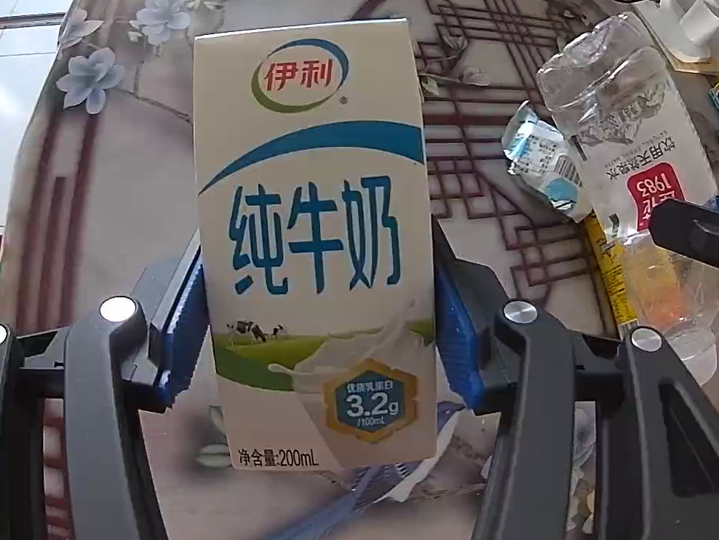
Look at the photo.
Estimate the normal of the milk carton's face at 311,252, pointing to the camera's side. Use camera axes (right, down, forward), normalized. [0.08, 0.19, -0.98]
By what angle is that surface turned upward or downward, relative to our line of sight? 9 deg downward
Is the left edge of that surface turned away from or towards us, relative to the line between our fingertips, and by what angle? 1 deg away from us
